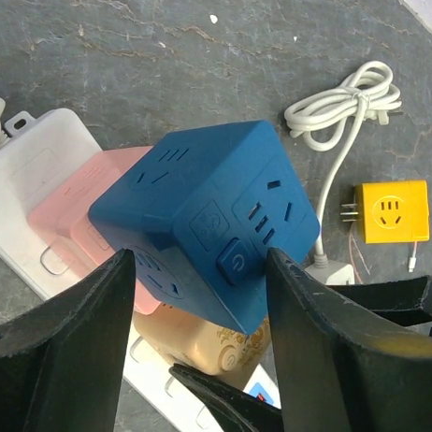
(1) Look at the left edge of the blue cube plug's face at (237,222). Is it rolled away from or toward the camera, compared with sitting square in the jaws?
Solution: Toward.
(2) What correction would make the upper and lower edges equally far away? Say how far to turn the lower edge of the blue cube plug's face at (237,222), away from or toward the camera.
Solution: Turn it 7° toward the camera.
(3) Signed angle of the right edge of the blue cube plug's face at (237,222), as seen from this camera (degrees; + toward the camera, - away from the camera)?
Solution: -42
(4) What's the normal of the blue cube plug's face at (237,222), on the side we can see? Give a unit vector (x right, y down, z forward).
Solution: [0.63, 0.08, -0.77]
